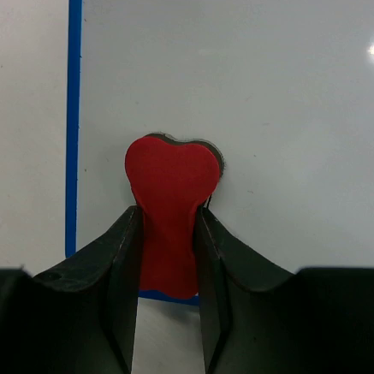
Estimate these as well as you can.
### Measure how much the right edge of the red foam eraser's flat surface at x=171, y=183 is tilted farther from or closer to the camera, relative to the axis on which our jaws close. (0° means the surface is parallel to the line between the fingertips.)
closer by 6°

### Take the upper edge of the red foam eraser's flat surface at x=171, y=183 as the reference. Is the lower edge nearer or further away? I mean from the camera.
further away

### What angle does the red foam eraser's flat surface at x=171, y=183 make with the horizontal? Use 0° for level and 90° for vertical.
31°

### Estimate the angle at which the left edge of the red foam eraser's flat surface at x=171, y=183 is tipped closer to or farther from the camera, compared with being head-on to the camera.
farther by 6°

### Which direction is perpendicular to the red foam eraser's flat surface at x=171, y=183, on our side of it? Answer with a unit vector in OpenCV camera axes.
(-0.06, 0.19, -0.98)

